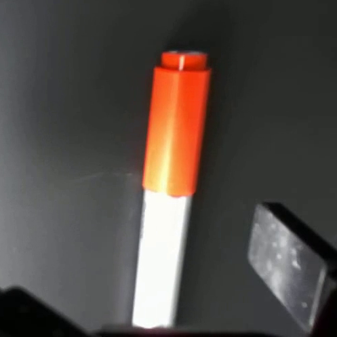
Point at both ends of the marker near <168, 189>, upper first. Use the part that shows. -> <185, 51> and <150, 328>
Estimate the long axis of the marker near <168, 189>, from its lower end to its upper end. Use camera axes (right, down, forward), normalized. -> x=0.11, y=-0.92, z=-0.37
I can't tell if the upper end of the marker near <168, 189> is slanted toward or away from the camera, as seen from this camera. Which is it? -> Toward.
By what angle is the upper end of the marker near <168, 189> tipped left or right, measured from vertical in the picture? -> Right by 7°.
